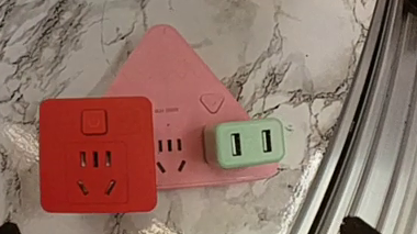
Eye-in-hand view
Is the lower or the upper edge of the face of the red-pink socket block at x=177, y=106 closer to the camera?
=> the lower edge
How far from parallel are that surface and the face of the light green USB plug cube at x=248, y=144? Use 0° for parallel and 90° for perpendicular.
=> 6 degrees
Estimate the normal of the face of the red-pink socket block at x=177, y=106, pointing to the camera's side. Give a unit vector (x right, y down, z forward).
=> x=0.18, y=-0.17, z=-0.97
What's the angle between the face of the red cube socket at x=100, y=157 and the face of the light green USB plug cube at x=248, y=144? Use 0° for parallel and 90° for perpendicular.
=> 5 degrees
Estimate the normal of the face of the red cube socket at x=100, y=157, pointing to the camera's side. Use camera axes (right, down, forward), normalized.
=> x=0.17, y=-0.15, z=-0.97
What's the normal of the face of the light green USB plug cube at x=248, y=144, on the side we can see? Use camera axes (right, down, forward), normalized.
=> x=0.19, y=-0.06, z=-0.98
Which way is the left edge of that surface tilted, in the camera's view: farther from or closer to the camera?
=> closer to the camera
